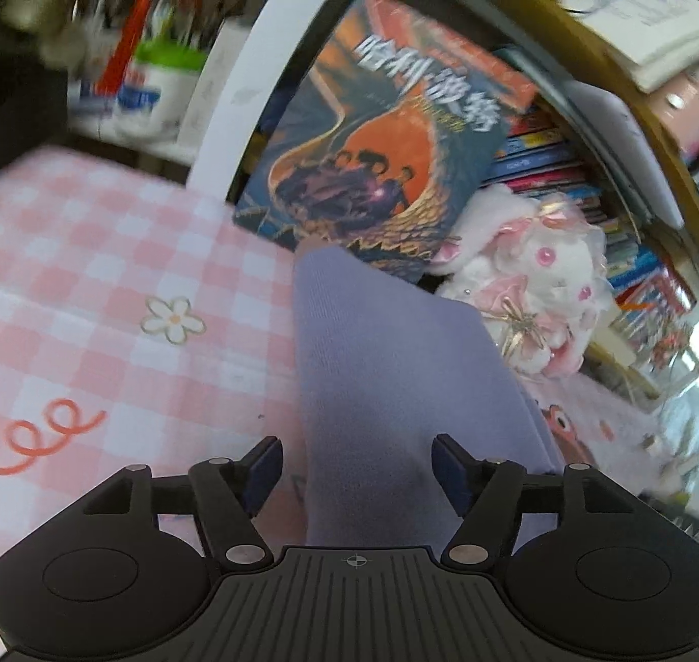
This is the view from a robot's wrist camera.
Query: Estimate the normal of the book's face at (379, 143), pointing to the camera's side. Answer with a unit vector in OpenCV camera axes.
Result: [-0.04, 0.41, -0.91]
